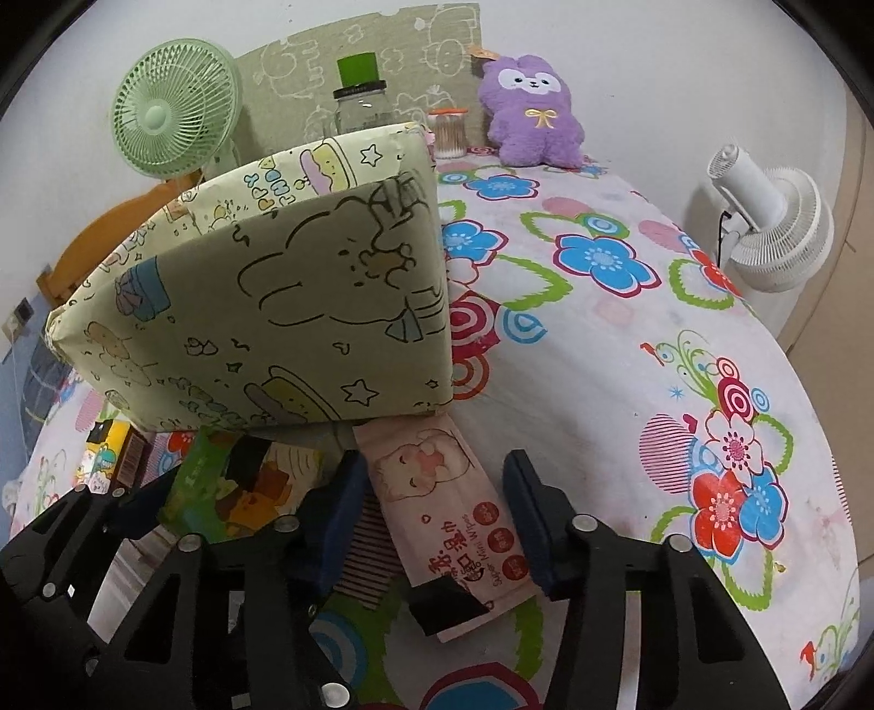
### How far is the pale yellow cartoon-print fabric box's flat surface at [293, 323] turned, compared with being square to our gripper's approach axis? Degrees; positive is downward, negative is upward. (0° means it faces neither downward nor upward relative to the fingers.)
35

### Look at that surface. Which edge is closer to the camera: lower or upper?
upper

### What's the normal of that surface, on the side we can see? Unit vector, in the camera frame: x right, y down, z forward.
x=0.08, y=0.73, z=-0.68

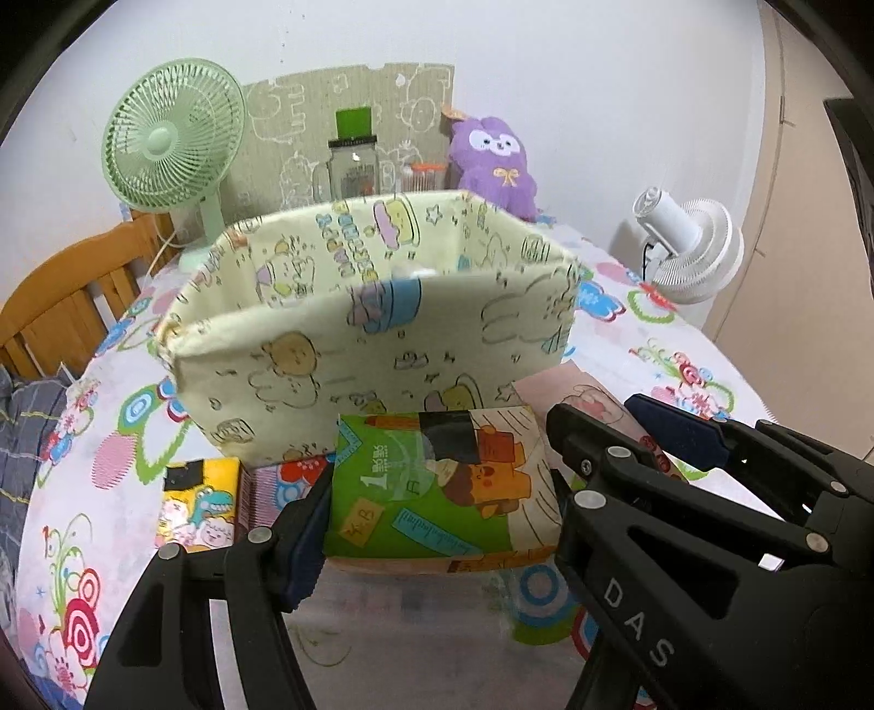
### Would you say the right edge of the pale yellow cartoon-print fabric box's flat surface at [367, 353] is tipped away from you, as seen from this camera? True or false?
true

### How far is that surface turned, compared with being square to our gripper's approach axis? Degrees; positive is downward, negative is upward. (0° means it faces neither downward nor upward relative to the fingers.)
32

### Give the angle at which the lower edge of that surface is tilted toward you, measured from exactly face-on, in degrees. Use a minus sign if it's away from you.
-40

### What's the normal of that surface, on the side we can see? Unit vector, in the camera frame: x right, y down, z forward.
x=0.31, y=0.64, z=-0.70

